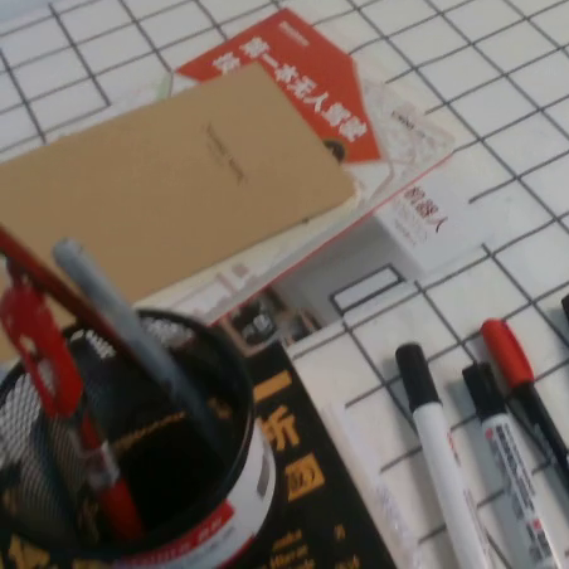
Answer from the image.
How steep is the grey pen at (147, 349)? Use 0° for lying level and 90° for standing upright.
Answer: 63°
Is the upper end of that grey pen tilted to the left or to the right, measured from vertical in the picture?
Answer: Left
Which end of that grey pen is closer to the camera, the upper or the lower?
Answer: Upper
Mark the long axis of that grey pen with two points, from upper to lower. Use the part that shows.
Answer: (58, 242) and (231, 452)
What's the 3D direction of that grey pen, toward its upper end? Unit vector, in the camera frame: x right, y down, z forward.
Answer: [-0.45, -0.73, -0.51]
